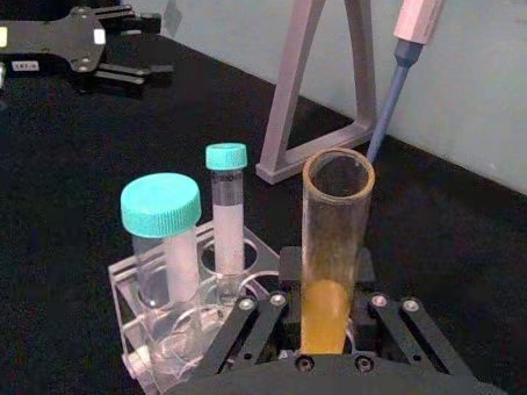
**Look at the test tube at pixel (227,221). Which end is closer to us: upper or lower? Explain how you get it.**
Ends: upper (224,143); lower (230,304)
Axis, lower to upper (right, down, forward): (-0.03, -0.96, -0.27)
Result: Upper.

